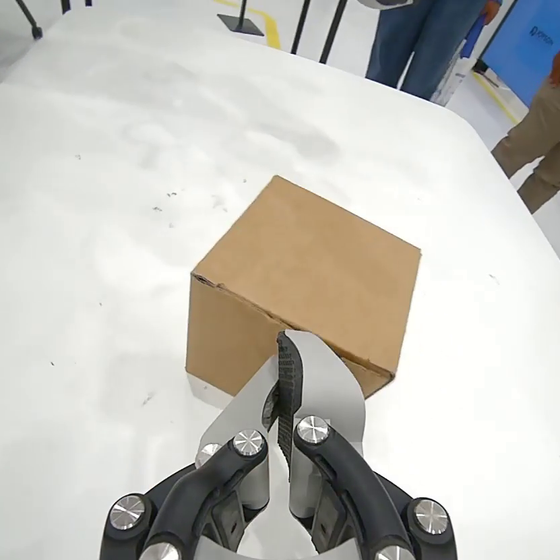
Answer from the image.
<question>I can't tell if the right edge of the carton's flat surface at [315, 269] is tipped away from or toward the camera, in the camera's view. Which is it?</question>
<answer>Away from the camera</answer>
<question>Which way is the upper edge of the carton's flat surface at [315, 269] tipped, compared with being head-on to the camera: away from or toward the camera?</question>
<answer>Away from the camera</answer>
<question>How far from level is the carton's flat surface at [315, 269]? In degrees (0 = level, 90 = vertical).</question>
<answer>2°</answer>
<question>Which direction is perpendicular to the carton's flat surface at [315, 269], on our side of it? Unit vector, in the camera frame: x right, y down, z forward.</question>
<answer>(0.23, -0.61, -0.76)</answer>
